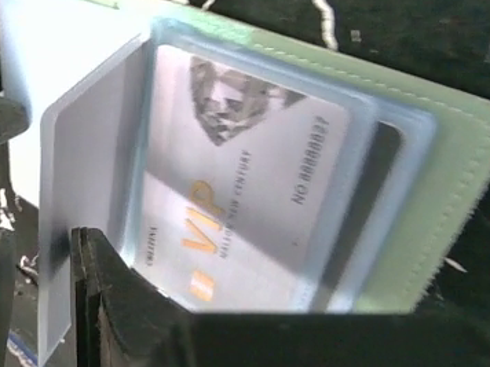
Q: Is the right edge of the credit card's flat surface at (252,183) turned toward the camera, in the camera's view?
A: yep
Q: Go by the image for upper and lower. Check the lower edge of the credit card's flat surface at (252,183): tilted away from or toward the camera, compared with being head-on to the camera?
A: away from the camera
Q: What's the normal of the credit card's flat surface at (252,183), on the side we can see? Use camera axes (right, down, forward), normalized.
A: (-0.51, 0.41, -0.76)
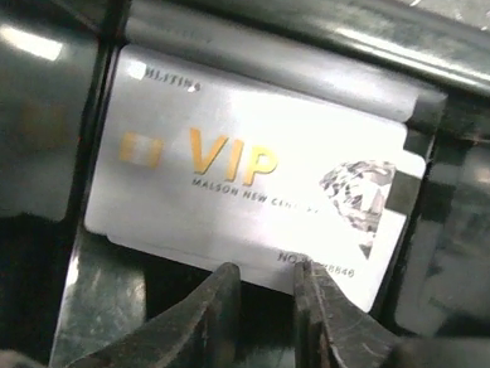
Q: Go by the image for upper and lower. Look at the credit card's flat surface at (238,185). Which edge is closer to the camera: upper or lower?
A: the upper edge
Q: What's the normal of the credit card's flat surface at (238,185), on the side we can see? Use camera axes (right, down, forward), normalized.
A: (0.01, 0.17, -0.99)
